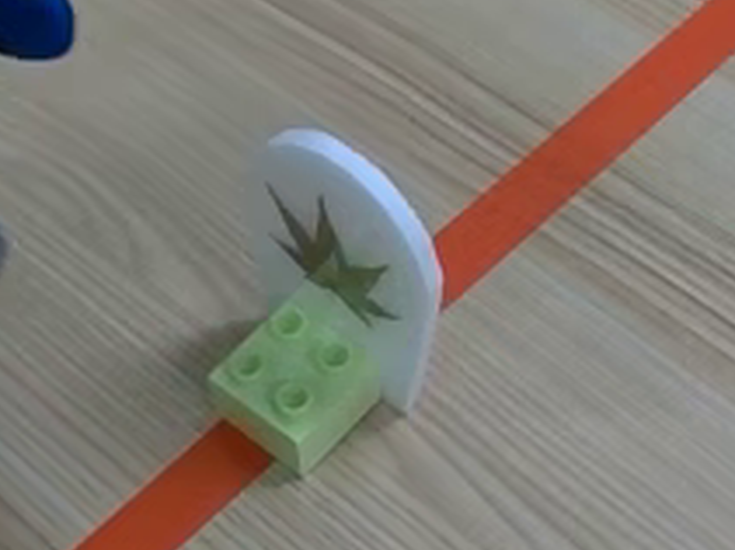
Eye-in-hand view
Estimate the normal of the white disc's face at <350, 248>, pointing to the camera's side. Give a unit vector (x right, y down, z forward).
[-0.60, 0.65, -0.46]

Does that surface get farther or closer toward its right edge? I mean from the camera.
closer

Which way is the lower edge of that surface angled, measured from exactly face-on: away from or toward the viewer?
away from the viewer

